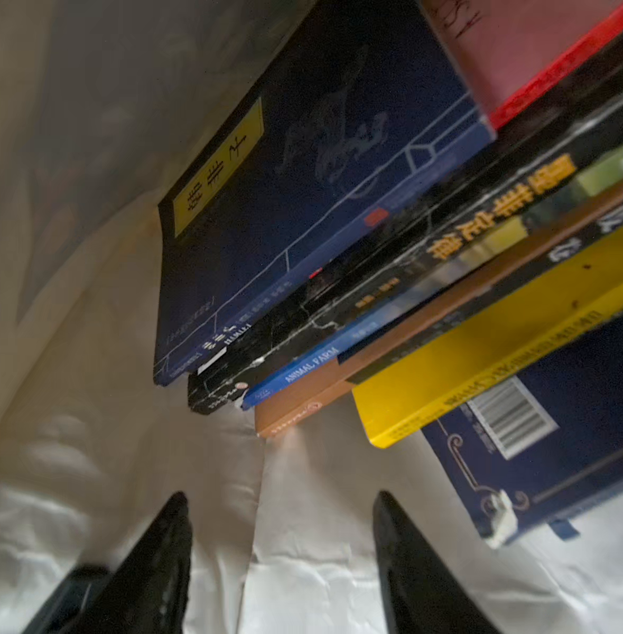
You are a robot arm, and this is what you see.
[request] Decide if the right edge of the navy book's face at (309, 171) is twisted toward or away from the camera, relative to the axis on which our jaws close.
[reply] toward the camera
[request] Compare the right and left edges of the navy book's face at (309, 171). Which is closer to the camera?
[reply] the right edge
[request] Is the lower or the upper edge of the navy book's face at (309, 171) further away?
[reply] the upper edge
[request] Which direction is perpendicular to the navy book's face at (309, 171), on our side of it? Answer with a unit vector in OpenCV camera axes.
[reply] x=-0.67, y=-0.31, z=-0.68
